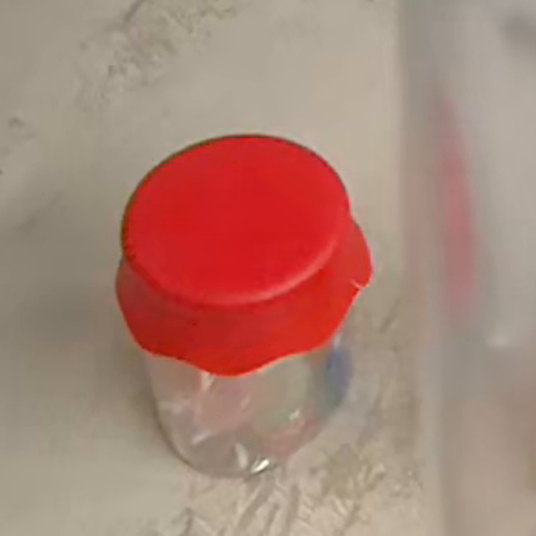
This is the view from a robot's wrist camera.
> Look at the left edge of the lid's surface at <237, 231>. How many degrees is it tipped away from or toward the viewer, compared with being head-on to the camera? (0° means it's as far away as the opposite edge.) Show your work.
Normal (right, down, forward): [-0.07, -0.58, -0.81]
Result: away by 6°
